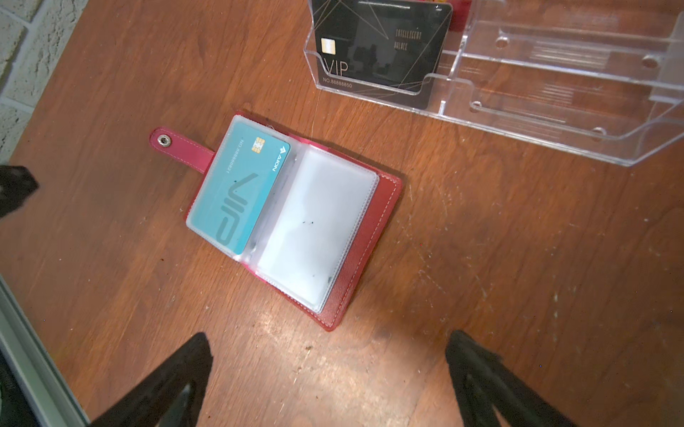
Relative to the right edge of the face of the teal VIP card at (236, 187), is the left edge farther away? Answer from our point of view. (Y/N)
Y
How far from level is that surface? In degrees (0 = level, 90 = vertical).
3°
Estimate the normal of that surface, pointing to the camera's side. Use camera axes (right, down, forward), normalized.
x=-0.23, y=-0.14, z=-0.96
